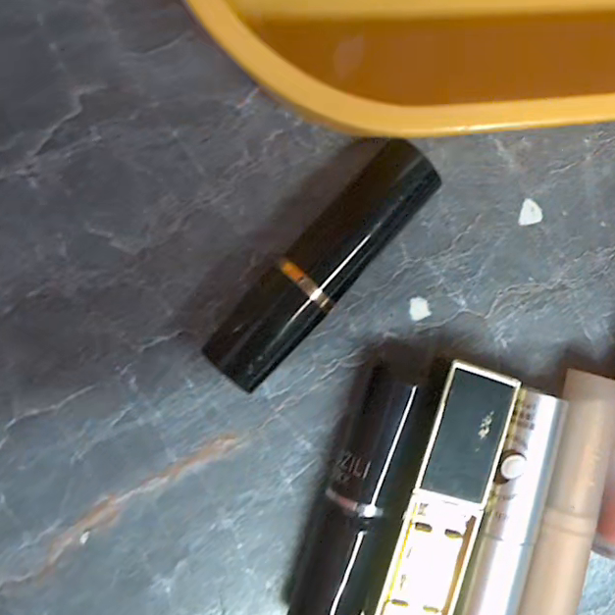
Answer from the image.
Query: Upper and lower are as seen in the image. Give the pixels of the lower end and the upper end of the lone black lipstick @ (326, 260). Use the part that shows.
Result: (224, 376) and (422, 152)
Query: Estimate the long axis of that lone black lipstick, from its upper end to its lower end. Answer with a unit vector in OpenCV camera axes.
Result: (-0.66, 0.75, -0.06)
